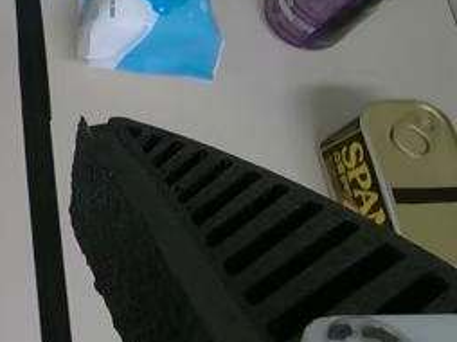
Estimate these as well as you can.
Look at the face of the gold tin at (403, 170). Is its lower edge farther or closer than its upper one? Closer
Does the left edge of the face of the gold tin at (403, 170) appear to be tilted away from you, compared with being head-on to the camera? No
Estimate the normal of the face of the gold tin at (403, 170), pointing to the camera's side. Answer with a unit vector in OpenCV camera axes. [0.41, -0.31, -0.86]
